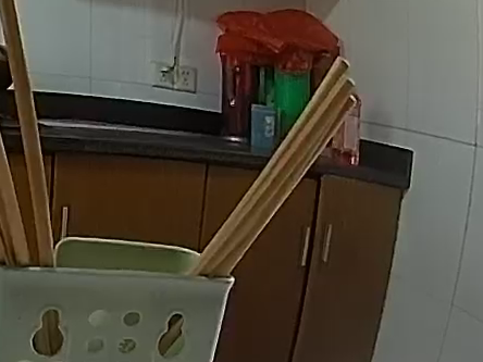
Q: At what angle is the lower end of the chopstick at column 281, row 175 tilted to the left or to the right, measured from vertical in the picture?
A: 36° left
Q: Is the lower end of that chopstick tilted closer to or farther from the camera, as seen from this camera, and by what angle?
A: 7° farther
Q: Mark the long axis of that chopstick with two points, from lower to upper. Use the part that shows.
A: column 202, row 280 and column 354, row 67
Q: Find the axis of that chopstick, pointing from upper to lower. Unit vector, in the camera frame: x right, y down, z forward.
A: [-0.60, 0.78, 0.16]
